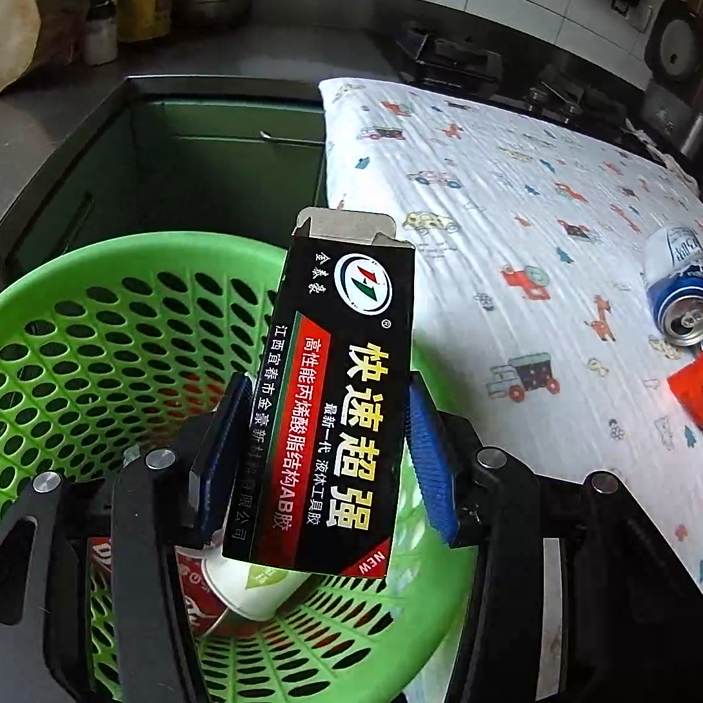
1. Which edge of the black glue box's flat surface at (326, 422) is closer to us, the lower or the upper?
Lower
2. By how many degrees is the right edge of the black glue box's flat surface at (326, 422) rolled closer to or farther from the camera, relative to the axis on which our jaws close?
Farther by 4 degrees
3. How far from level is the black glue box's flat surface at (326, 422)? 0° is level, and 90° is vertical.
11 degrees
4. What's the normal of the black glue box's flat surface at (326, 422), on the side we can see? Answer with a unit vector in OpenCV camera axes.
(0.14, -0.40, -0.91)
